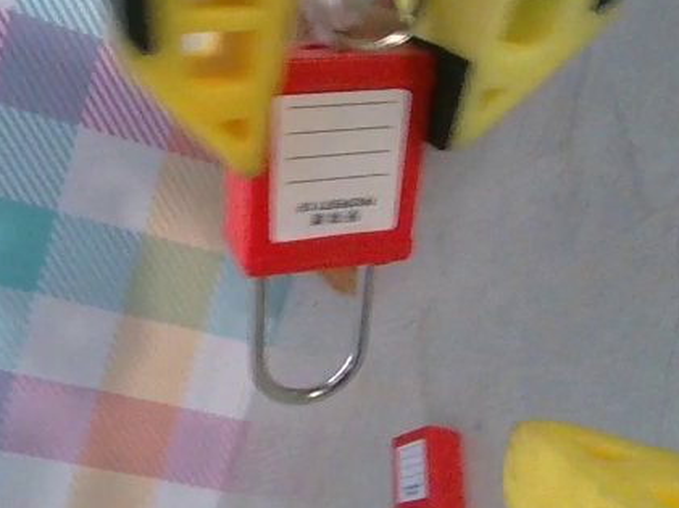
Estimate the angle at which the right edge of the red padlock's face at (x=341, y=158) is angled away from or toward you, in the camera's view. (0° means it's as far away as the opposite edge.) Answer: away from me by 21°
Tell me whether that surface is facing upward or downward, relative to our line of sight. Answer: downward
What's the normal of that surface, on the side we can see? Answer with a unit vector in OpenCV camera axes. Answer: [0.33, 0.50, -0.80]
